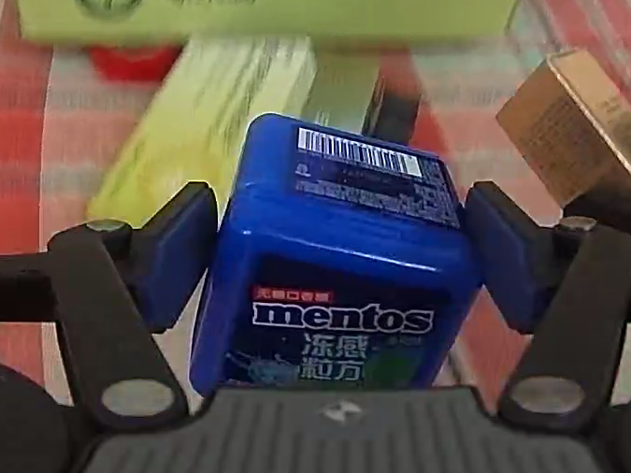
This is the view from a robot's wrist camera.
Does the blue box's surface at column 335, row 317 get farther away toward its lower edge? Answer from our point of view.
yes
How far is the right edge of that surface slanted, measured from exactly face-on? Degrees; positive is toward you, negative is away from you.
-6
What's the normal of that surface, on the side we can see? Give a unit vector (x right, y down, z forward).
(0.06, 0.49, -0.87)
